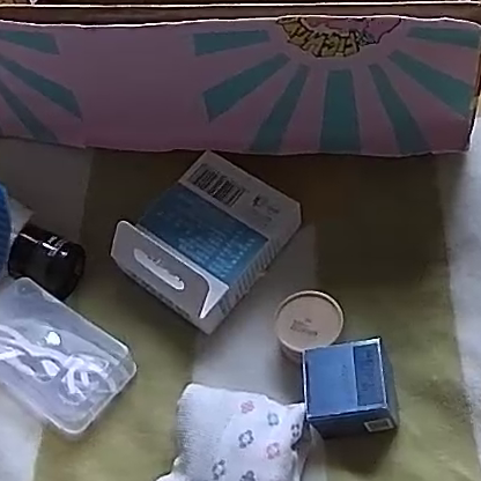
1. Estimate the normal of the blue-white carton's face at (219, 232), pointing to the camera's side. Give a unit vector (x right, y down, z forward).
(-0.12, -0.47, -0.87)
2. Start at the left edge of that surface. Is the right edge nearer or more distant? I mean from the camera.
nearer
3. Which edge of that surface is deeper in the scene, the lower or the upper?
upper
